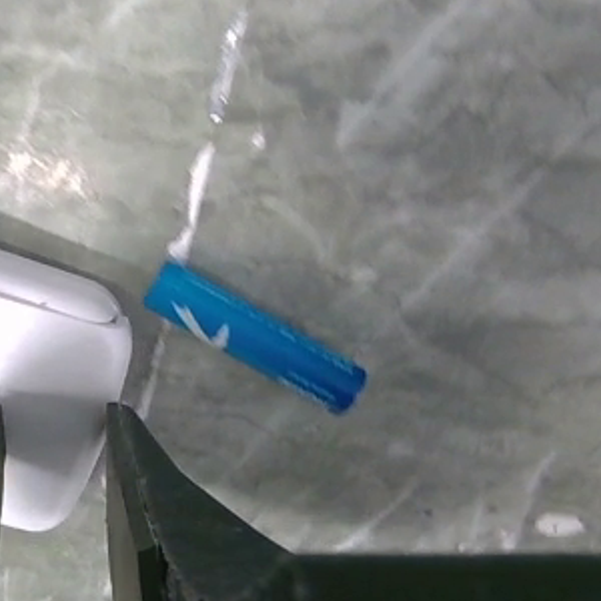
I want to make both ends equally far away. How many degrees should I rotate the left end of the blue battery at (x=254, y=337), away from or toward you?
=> Turn it 12 degrees away from me.
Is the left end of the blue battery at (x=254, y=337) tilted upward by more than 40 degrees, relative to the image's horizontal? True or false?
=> False.
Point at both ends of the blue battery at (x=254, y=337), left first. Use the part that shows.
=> (x=155, y=282) and (x=358, y=396)
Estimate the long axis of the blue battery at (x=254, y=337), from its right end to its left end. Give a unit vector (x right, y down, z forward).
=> x=-0.84, y=-0.49, z=-0.22
